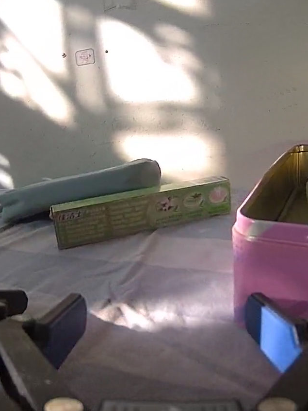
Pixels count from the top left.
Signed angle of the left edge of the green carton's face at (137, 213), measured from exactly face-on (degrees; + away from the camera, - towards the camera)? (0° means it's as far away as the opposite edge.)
-18
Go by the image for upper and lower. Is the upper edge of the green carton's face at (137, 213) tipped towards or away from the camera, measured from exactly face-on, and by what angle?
13° towards.
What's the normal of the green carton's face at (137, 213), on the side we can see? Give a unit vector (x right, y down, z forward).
x=0.34, y=0.20, z=-0.92
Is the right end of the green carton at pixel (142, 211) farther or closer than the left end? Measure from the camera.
Farther.
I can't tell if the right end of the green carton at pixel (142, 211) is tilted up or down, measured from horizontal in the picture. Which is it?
Up.
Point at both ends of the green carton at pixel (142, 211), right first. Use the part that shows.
(231, 192) and (53, 229)
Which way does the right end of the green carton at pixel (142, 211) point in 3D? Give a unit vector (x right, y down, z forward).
x=0.93, y=-0.19, z=0.30
